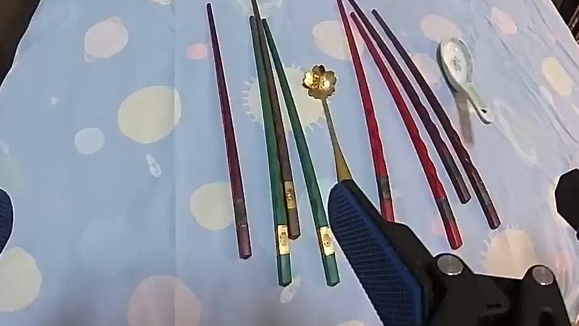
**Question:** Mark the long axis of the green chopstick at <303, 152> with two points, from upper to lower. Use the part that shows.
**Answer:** <263, 19> and <334, 285>

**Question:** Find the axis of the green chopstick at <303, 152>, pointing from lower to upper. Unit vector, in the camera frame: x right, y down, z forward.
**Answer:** (-0.23, -0.88, 0.41)

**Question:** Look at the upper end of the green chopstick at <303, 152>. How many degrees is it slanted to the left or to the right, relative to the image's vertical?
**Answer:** to the left by 15°

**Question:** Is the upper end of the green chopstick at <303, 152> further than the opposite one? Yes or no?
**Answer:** yes

